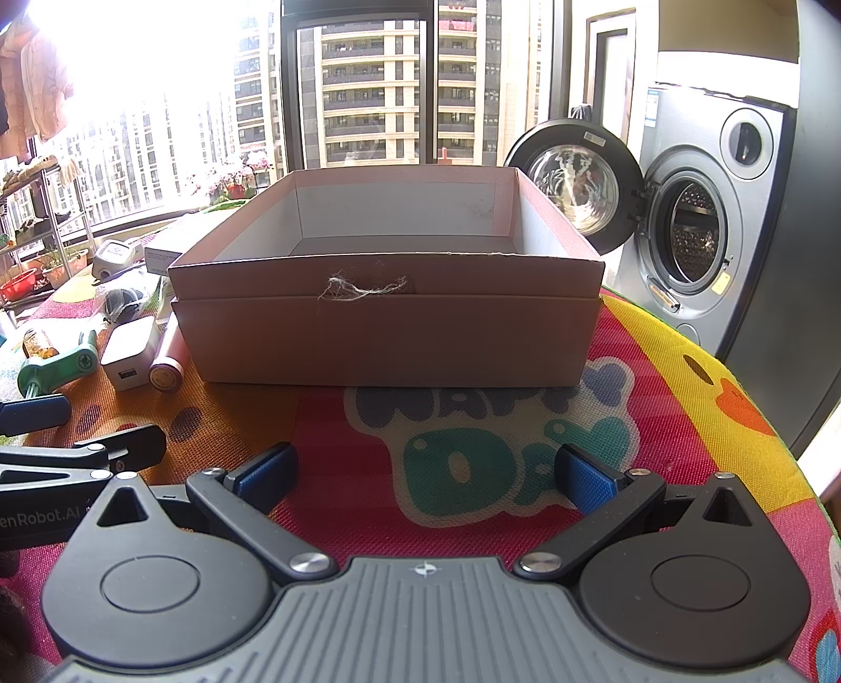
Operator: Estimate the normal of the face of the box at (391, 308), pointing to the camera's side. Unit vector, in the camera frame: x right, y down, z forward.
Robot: (-0.04, 0.58, -0.81)
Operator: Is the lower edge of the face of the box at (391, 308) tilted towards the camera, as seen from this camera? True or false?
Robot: False.
